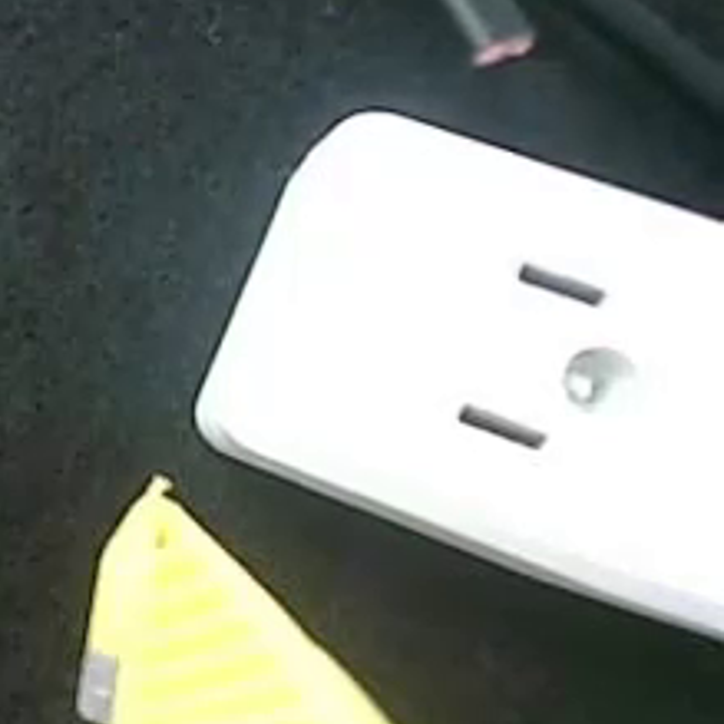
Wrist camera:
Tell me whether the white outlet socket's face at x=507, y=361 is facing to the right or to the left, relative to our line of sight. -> right
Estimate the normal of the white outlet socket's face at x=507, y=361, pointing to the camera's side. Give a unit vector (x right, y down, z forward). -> [0.16, -0.11, -0.98]
